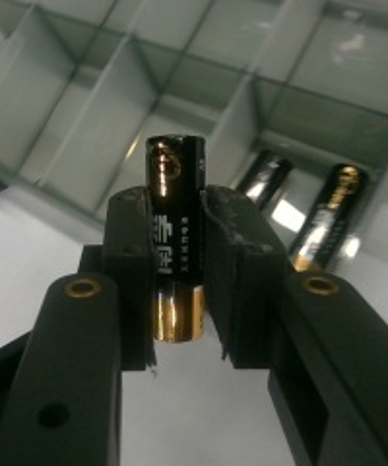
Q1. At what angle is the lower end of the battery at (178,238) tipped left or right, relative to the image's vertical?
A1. right by 1°

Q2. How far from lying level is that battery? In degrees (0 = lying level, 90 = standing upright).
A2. 20°

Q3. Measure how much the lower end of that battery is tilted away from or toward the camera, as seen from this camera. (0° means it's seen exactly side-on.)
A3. away from the camera by 8°

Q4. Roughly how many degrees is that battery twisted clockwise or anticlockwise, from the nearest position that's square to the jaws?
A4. anticlockwise by 2°

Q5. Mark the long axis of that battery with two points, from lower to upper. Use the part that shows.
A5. (179,342) and (176,134)

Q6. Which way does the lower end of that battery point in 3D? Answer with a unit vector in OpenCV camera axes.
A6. x=0.01, y=0.99, z=0.12

